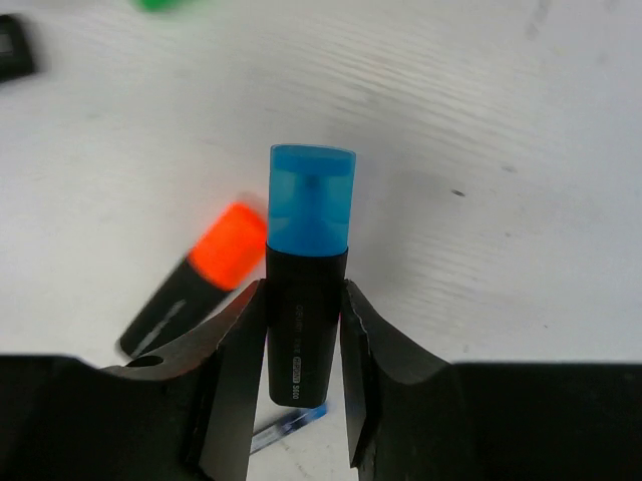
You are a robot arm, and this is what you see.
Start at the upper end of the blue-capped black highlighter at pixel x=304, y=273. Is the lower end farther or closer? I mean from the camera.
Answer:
farther
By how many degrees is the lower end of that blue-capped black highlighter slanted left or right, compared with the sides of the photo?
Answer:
left by 1 deg
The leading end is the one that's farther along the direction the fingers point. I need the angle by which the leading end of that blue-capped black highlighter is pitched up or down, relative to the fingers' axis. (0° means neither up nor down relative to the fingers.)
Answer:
up by 62 deg
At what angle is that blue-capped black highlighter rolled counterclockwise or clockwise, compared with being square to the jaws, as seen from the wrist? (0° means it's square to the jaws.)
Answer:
clockwise by 2 deg
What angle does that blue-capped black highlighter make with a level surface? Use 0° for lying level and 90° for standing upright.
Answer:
7 deg
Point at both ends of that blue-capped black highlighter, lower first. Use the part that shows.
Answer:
x=301, y=407 and x=307, y=145
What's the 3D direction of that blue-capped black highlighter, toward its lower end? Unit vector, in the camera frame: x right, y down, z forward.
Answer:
(-0.04, 0.92, 0.38)
